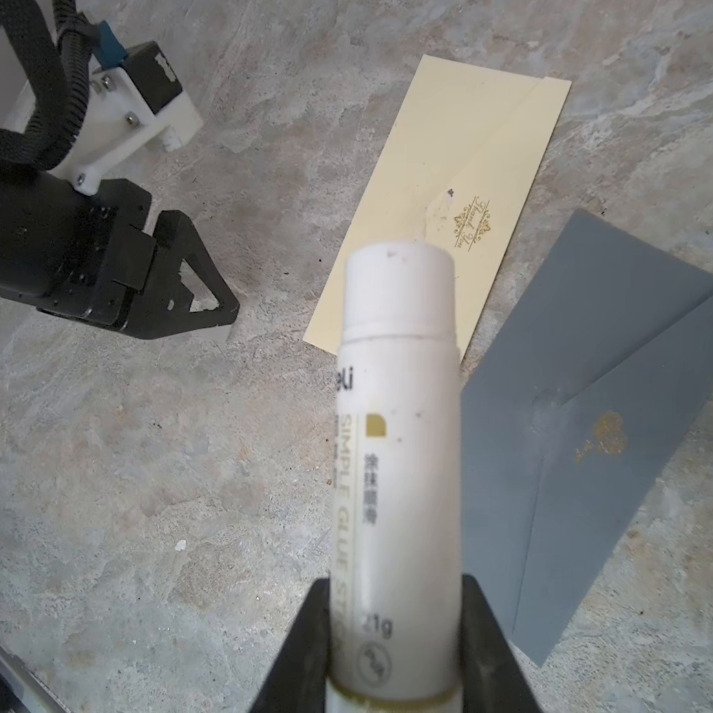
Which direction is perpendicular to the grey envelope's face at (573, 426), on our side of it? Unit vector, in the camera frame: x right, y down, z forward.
(-0.34, -0.23, -0.91)
